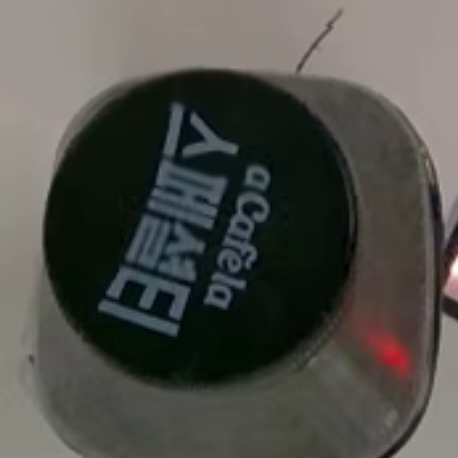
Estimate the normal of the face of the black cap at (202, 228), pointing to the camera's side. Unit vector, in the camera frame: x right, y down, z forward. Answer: x=-0.08, y=-0.13, z=-0.99
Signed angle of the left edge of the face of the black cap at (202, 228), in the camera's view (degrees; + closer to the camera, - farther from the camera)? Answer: -6
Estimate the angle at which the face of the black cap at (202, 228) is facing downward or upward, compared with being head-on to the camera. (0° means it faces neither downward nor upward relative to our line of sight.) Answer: Up by 7°
